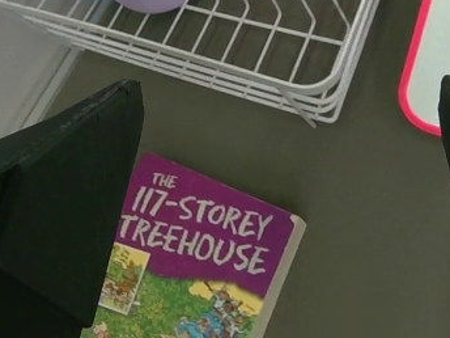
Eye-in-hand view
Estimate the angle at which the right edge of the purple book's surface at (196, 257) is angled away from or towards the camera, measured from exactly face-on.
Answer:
21 degrees towards
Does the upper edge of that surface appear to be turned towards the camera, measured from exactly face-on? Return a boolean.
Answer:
false
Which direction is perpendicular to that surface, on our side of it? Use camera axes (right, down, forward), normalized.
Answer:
(-0.31, -0.28, -0.91)
